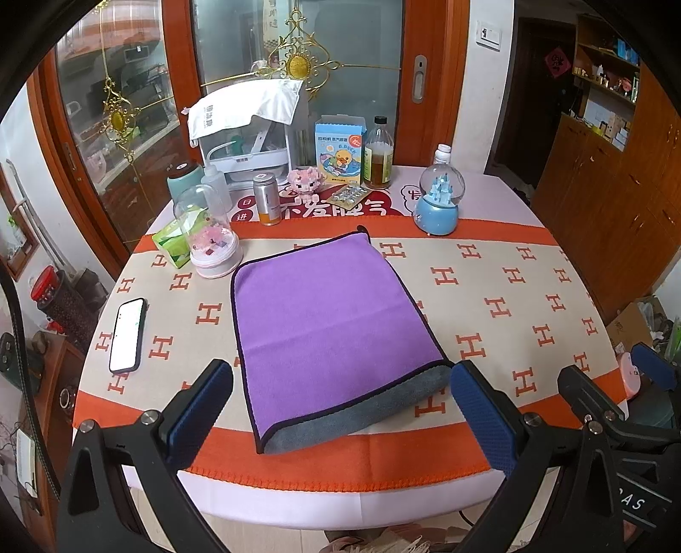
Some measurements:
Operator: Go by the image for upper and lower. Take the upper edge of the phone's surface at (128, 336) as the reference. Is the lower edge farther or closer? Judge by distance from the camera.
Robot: closer
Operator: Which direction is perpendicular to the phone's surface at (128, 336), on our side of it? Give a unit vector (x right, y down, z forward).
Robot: [0.00, -0.65, -0.76]
